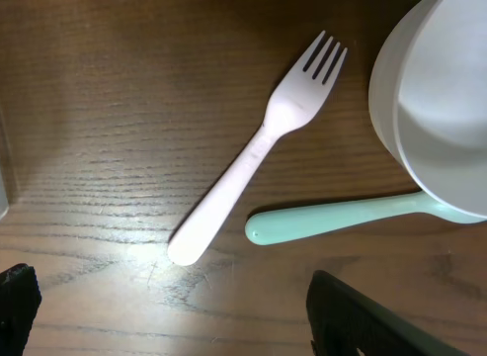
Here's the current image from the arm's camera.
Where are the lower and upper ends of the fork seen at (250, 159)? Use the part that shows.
(172, 261) and (340, 41)
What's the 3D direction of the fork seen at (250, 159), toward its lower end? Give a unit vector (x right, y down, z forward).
(-0.59, 0.78, 0.23)
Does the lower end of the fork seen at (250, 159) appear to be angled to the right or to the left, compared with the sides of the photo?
to the left
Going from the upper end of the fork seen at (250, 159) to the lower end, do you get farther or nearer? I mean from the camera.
farther
